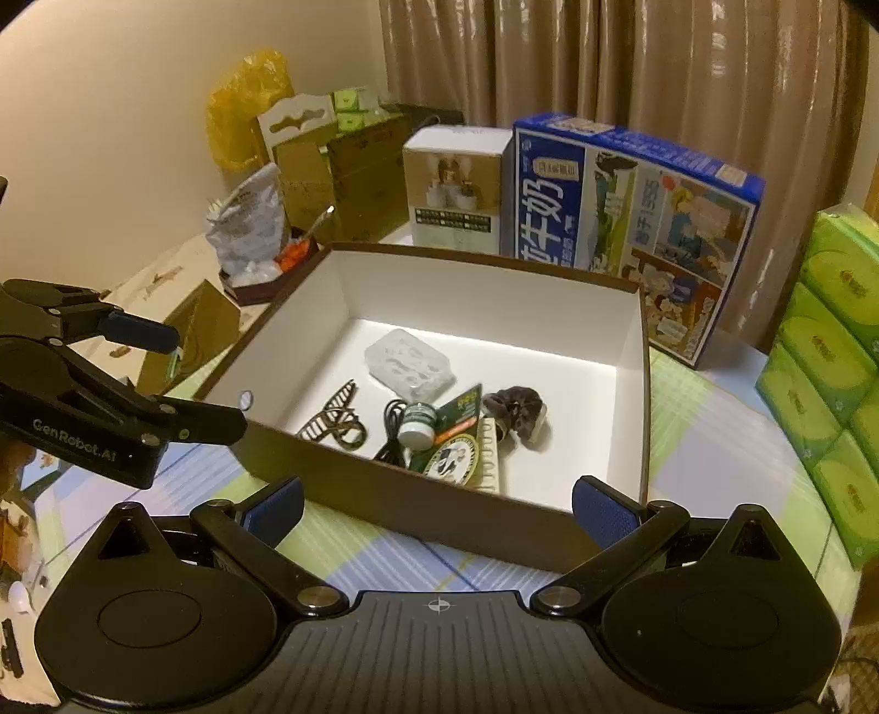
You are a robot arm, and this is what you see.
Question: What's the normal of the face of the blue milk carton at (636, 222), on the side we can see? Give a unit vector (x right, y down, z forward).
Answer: x=-0.68, y=0.56, z=-0.47

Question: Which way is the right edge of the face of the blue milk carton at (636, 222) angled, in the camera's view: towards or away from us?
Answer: Towards

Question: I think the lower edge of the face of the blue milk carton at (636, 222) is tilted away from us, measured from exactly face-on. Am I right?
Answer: Yes

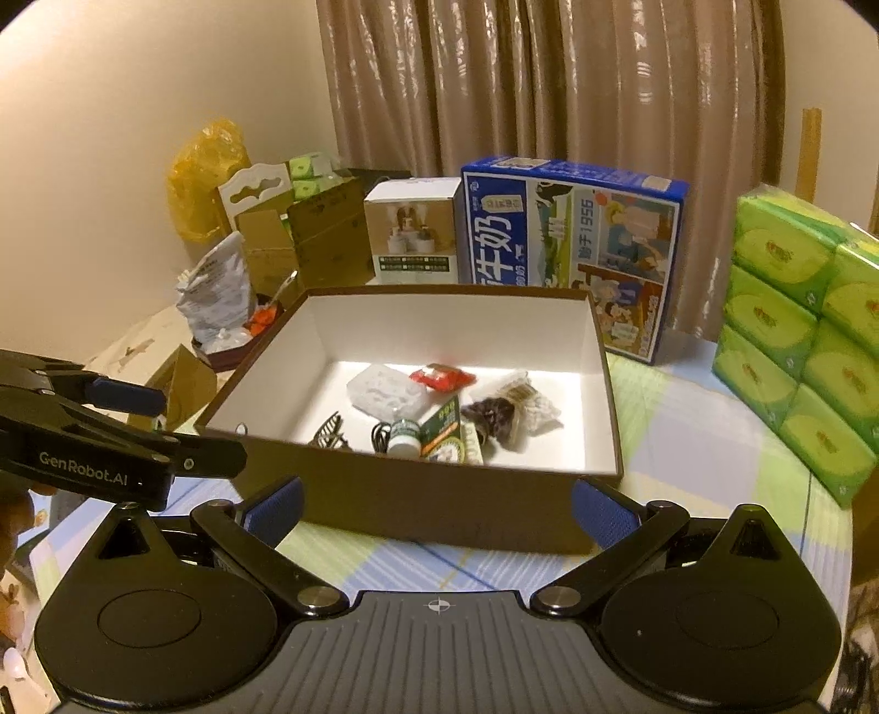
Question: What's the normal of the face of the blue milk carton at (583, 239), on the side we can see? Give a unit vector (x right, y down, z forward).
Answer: x=-0.58, y=0.54, z=-0.61

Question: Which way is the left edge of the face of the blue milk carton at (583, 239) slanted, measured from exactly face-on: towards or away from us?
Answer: Away

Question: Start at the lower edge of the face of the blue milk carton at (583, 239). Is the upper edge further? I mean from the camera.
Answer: No

